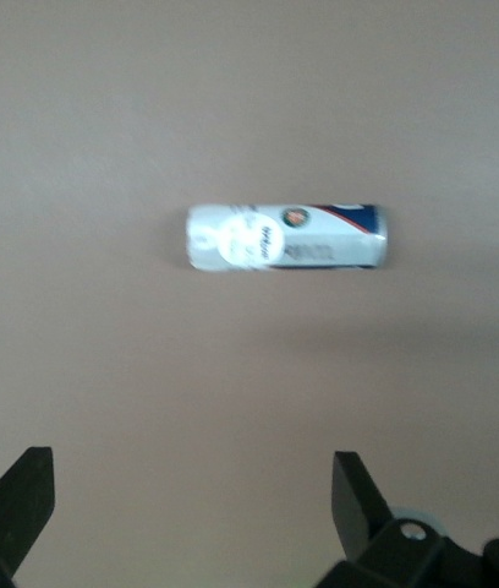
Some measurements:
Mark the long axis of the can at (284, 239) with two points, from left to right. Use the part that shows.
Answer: (186, 239) and (387, 238)
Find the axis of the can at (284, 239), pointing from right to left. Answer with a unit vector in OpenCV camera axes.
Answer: [-1.00, 0.00, 0.01]
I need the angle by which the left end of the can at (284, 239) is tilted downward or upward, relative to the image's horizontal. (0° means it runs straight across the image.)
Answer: 0 degrees.
